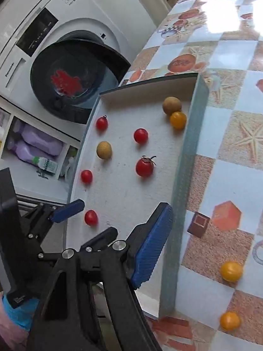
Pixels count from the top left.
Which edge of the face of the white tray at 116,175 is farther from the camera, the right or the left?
left
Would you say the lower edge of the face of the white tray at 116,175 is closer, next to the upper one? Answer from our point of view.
yes
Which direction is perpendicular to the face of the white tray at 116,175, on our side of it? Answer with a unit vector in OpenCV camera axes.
x=-0.68, y=-0.23, z=-0.70
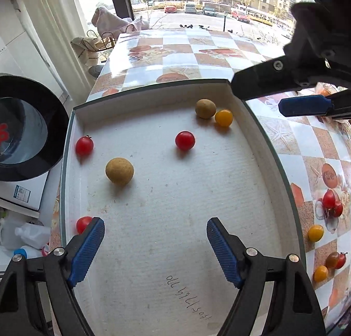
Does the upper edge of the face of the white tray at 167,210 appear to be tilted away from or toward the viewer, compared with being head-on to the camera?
away
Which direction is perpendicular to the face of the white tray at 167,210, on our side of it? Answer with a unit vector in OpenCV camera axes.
x=0.00, y=-0.42, z=-0.91
